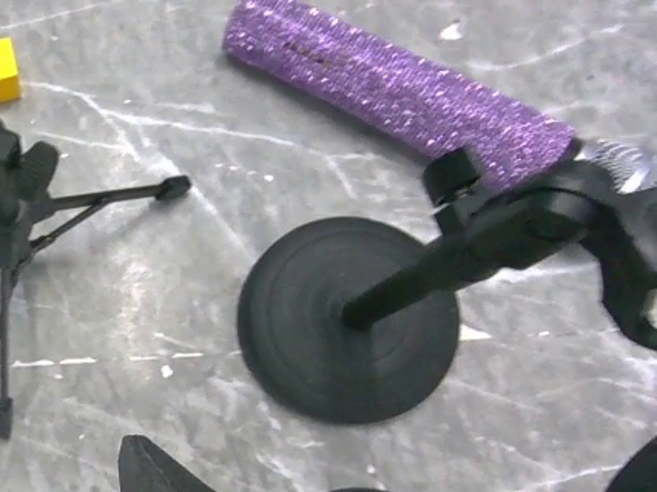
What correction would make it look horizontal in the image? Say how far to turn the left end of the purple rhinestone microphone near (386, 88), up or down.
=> turn it down by 22°
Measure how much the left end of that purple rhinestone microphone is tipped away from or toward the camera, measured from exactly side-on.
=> 0°
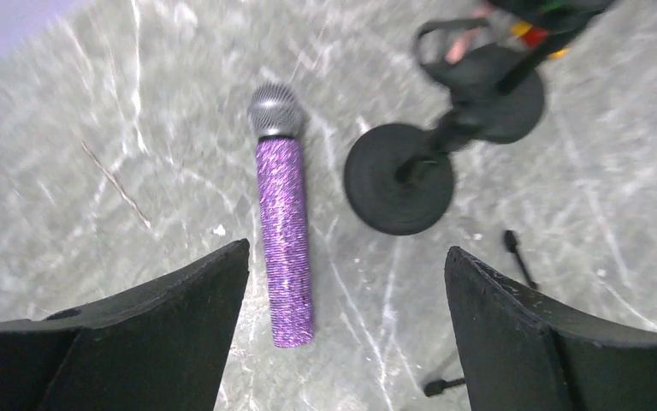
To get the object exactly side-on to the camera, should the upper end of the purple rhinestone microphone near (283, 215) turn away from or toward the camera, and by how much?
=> turn it toward the camera by 4°
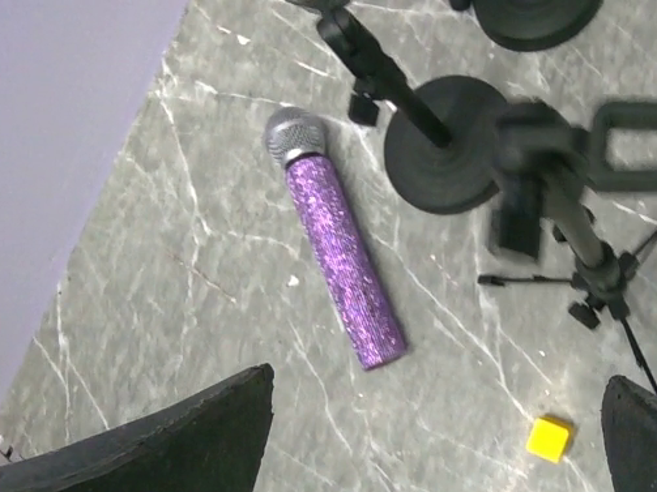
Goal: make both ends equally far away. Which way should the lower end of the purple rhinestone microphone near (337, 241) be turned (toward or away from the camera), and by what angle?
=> turn it away from the camera by 21°
